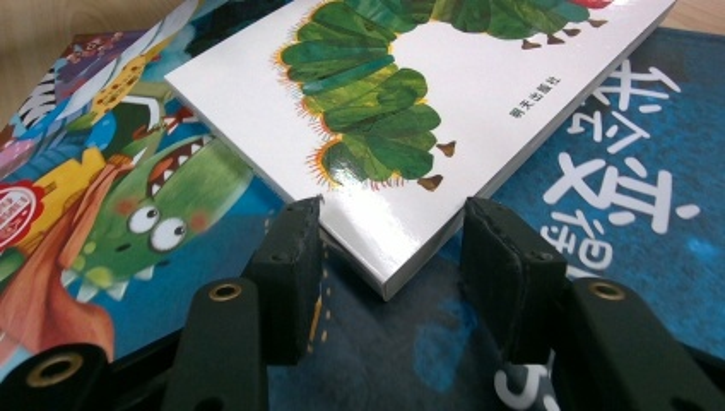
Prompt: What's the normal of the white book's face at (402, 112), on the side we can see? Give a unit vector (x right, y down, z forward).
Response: (-0.11, -0.54, -0.83)

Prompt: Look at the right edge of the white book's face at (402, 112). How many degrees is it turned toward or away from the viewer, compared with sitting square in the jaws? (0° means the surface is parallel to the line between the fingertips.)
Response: 7° toward

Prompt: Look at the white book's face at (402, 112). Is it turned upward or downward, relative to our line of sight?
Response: up

